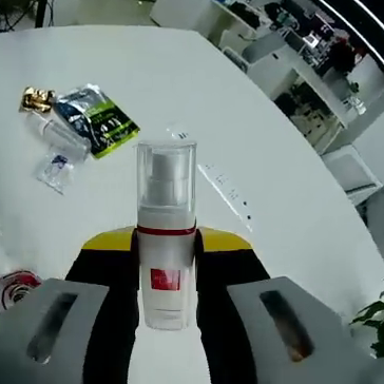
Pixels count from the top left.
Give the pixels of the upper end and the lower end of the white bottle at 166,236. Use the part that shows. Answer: 167,141 and 166,329
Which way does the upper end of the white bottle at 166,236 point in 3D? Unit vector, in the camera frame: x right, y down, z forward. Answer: (0.03, -0.95, -0.31)
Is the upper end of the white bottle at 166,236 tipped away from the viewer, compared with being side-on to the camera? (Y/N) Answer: N
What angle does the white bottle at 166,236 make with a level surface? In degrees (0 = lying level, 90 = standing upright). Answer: 41°
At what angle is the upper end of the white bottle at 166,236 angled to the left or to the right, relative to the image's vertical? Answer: 0°
